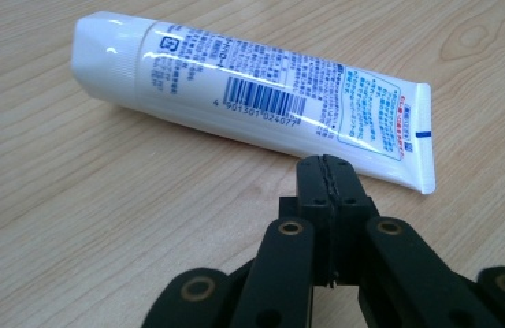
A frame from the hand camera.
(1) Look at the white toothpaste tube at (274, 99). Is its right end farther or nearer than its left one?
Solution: Farther.
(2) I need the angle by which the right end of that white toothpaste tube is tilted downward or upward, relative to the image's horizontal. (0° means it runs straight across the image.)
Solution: 14° down.
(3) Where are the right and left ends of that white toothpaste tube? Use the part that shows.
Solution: (451, 145) and (72, 48)
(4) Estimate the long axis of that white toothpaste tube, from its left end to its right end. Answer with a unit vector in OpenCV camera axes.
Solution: (0.98, 0.20, 0.08)
